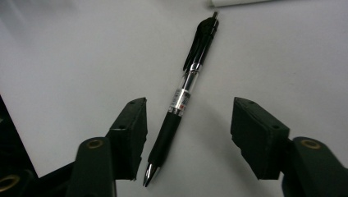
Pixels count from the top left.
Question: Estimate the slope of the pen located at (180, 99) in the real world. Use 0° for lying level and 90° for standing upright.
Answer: 2°

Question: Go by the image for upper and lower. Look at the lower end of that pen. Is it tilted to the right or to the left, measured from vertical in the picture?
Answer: Left

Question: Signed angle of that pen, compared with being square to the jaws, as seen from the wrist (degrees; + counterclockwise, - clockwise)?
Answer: -25

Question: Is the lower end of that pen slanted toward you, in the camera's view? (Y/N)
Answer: Y

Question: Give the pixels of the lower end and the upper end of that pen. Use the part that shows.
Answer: (145, 186) and (214, 11)

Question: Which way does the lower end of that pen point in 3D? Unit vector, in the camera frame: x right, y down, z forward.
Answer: [-0.37, 0.90, -0.23]

